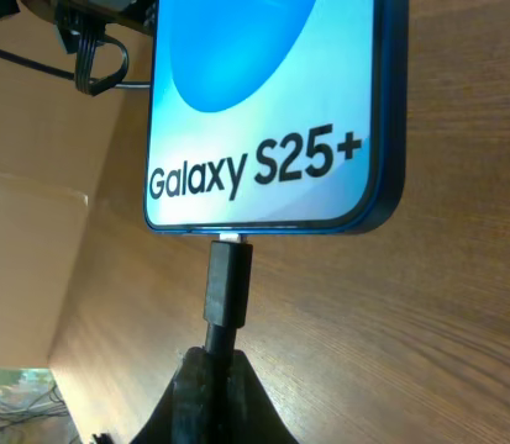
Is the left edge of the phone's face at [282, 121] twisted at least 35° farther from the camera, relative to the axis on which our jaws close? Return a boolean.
true
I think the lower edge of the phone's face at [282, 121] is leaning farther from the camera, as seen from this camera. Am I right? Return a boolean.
false
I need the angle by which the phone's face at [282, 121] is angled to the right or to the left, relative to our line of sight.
43° left
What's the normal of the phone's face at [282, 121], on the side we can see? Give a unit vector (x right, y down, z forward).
[-0.70, -0.08, -0.71]
